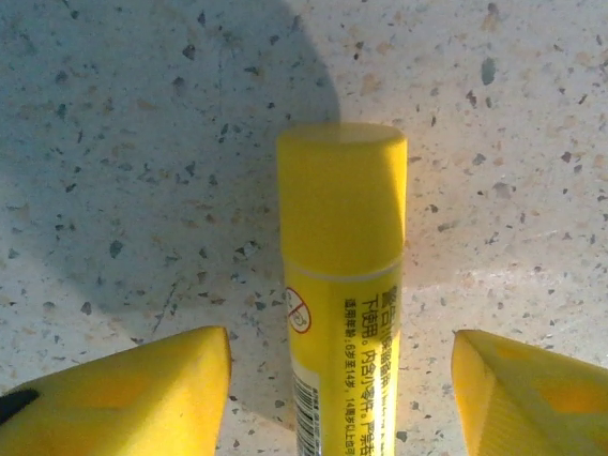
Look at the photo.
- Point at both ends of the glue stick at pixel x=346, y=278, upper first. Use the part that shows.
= x=344, y=123 and x=349, y=455
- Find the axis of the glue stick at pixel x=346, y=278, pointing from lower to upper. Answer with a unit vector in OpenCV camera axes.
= (-0.05, -0.93, -0.36)
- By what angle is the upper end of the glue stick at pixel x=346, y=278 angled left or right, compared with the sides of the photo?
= left by 1 deg
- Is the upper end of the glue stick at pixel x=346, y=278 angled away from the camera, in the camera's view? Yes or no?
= no
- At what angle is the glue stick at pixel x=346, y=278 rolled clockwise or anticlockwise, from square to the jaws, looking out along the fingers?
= anticlockwise by 1 deg
